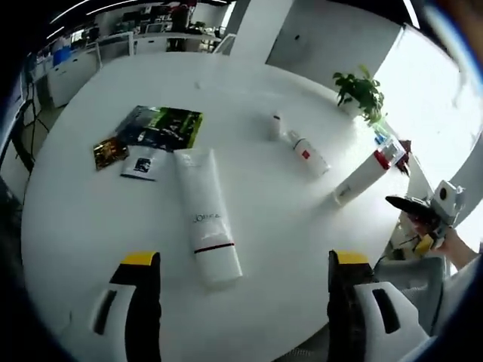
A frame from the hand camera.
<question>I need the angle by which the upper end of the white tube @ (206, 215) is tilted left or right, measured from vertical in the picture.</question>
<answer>11 deg left.</answer>
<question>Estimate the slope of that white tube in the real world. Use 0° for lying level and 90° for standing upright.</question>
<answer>8 deg.</answer>
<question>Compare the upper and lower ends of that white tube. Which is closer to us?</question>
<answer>The lower end.</answer>
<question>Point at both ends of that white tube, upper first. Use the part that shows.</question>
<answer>(196, 147) and (222, 282)</answer>
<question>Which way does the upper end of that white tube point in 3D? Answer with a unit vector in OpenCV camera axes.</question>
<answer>x=-0.27, y=-0.74, z=0.61</answer>
